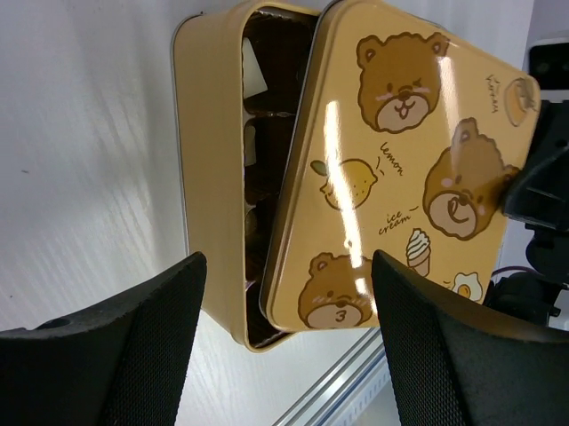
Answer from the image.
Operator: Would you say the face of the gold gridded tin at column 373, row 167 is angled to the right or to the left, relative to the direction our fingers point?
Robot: right
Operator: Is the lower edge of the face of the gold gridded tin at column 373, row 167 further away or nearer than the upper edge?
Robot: further away
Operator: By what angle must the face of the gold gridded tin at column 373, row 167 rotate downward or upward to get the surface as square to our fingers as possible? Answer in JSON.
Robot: {"turn": "down", "degrees": 27}
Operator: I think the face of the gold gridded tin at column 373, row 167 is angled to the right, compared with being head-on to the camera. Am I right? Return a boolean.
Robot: true
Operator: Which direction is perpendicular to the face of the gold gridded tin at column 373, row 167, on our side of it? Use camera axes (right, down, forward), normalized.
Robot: x=0.43, y=0.35, z=-0.83
